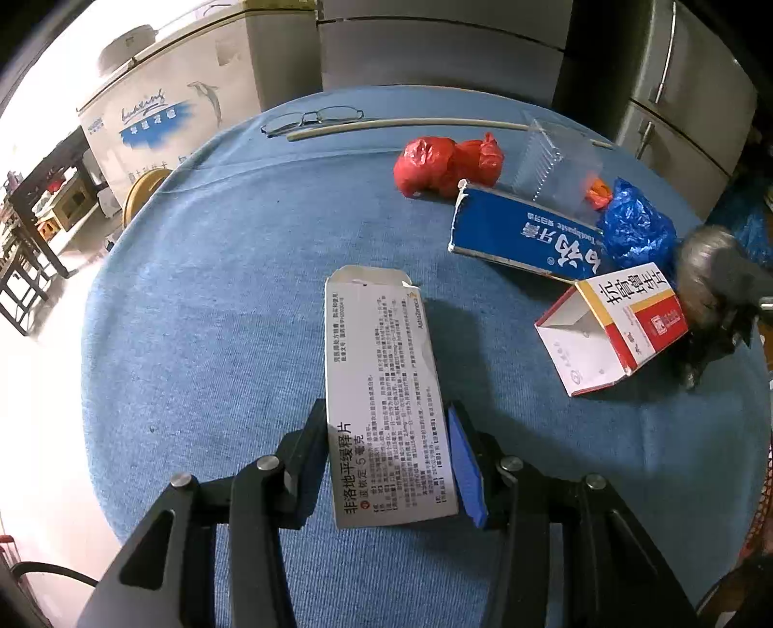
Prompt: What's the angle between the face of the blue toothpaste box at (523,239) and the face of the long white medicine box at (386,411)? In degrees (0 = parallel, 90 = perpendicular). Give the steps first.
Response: Normal (right, down, forward): x=-0.06, y=0.00, z=-1.00
Other normal: x=0.16, y=-0.57, z=-0.80
Result: 38°.

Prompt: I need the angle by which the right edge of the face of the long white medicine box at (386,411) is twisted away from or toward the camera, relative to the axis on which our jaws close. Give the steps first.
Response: Normal (right, down, forward): x=0.16, y=-0.57, z=-0.80
Line between the fingertips: x=1.00, y=0.01, z=0.02
Result: 8° away.

